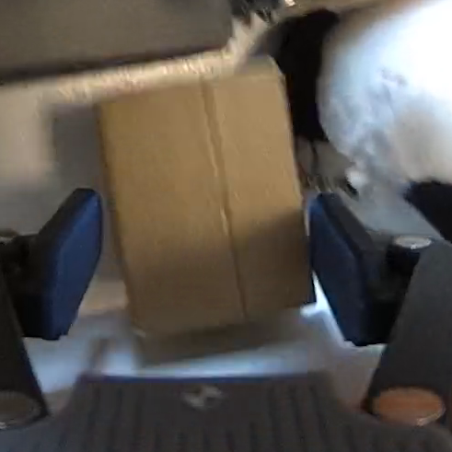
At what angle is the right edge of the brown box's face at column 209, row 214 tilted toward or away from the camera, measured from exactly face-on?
7 degrees away from the camera
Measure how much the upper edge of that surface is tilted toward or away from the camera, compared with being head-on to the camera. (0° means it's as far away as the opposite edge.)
5 degrees toward the camera
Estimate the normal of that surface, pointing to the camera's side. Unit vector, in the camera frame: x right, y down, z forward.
(0.14, 0.10, -0.98)
